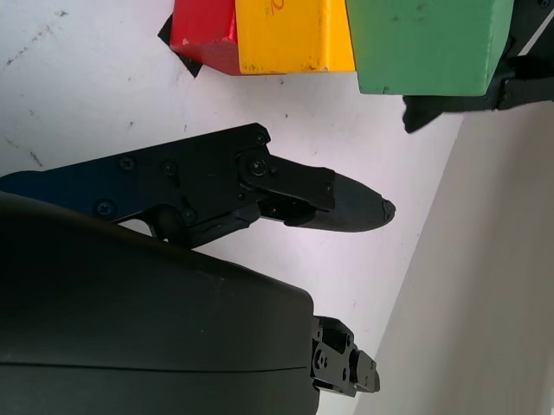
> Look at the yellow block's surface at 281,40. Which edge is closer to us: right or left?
right
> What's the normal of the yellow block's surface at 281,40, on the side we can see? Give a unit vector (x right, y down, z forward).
x=-0.65, y=0.32, z=-0.69
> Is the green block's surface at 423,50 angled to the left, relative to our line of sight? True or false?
true
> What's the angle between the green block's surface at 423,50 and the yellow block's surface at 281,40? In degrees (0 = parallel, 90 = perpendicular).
20°
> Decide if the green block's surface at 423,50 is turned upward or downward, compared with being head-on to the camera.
down
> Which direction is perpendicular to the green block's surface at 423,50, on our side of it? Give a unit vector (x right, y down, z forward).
x=-0.53, y=0.63, z=-0.57
